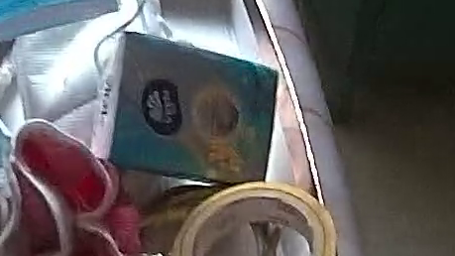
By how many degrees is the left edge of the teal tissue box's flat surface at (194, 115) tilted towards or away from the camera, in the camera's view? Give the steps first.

Normal (right, down, forward): [0.50, -0.06, -0.87]
Result: 27 deg towards

